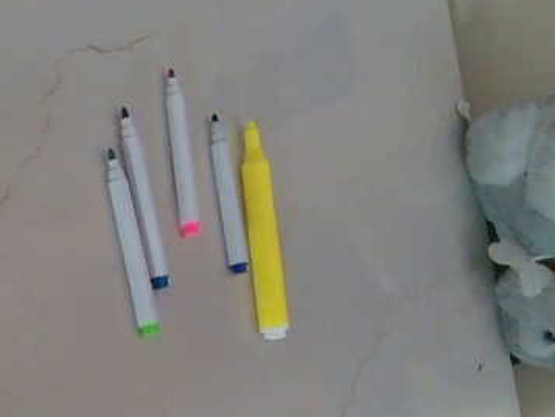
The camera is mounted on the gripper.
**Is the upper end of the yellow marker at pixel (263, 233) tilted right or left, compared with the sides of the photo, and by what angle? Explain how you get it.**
Ends: upper (250, 122); lower (275, 339)
Result: 7° left

